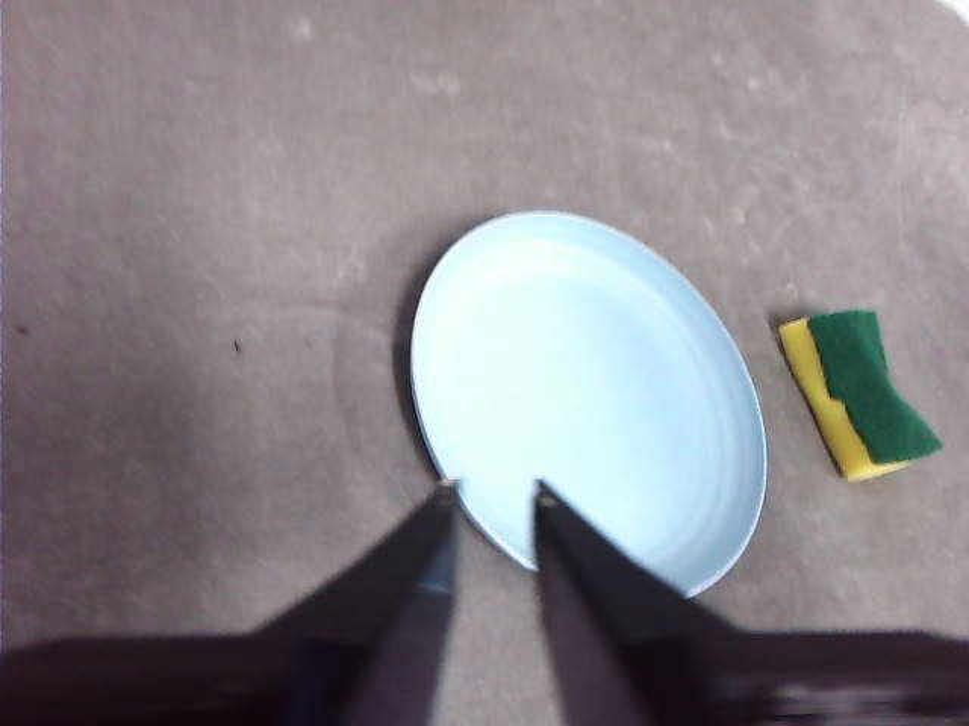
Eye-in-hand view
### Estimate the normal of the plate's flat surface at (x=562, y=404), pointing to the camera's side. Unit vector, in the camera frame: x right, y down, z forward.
(0.43, -0.40, -0.81)

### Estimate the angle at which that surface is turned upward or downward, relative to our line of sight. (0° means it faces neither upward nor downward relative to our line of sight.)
up by 24 degrees

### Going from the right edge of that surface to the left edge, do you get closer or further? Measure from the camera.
closer

